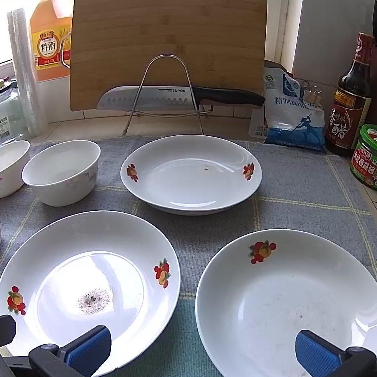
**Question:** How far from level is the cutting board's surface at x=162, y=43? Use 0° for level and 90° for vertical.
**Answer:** 71°.

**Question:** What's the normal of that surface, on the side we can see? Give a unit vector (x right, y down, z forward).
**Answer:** [0.00, 0.30, -0.95]

